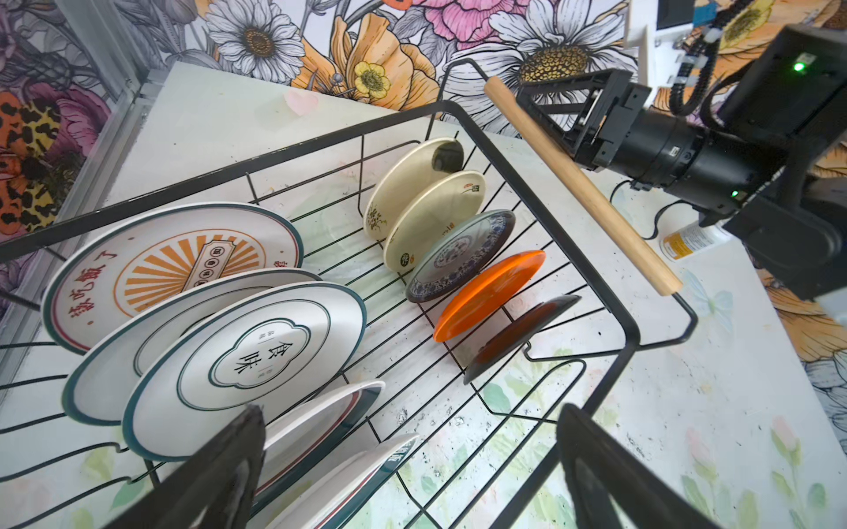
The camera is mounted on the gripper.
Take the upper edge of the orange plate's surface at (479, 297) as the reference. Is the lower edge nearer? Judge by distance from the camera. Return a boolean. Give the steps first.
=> Normal (right, down, forward): x=0.54, y=0.75, z=-0.39
Result: false
